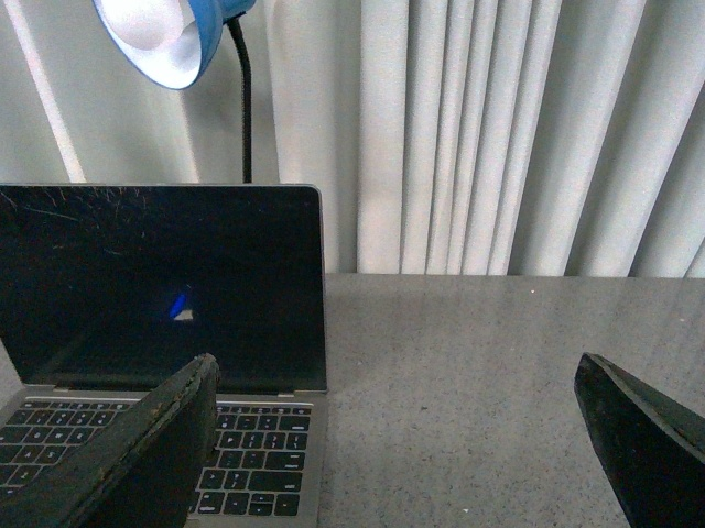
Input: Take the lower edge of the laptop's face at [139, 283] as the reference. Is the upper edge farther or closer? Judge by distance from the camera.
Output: closer
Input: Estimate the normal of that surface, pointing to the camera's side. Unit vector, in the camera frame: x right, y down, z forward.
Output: (-0.03, 0.49, -0.87)
